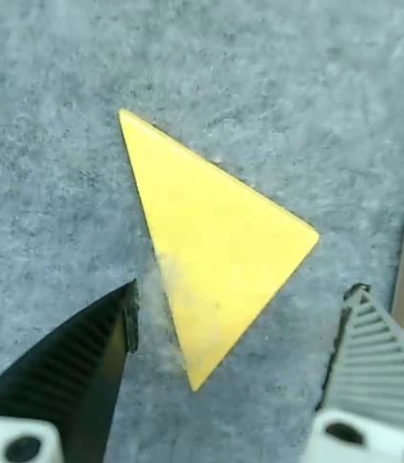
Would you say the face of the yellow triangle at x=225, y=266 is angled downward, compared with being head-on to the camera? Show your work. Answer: Normal (right, down, forward): [0.00, 0.35, -0.94]
Result: yep
